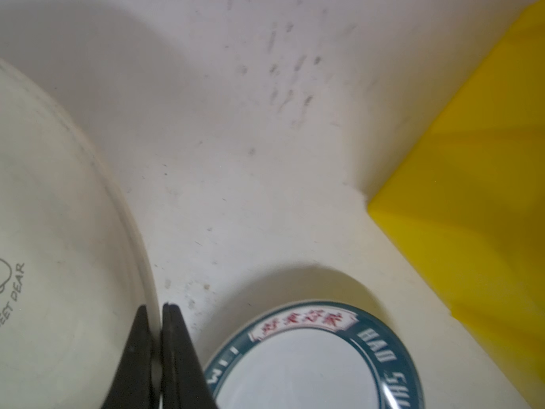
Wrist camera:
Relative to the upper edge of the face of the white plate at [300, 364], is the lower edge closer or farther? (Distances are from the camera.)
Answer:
farther
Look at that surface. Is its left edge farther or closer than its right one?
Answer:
closer
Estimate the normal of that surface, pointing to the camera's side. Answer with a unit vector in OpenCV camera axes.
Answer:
(0.49, 0.28, -0.83)
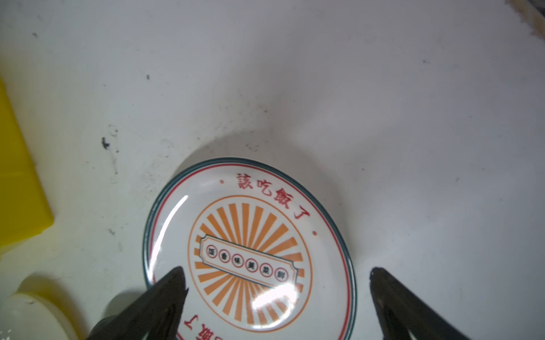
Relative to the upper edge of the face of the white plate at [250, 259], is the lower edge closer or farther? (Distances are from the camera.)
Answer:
farther
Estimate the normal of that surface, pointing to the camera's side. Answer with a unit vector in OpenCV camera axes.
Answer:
(-0.28, 0.11, -0.95)
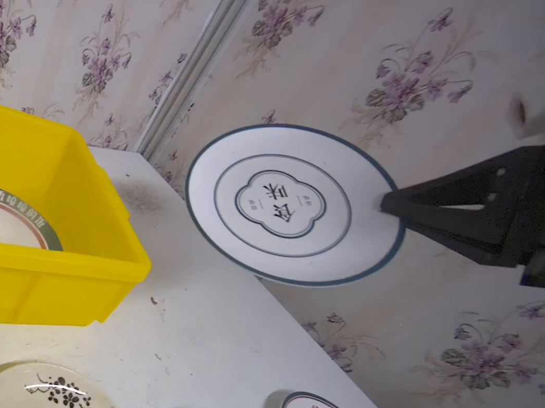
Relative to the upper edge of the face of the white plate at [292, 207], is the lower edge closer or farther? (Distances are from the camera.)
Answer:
closer
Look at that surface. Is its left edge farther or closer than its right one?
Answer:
closer
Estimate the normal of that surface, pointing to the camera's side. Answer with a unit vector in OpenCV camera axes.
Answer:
(0.39, -0.62, -0.68)
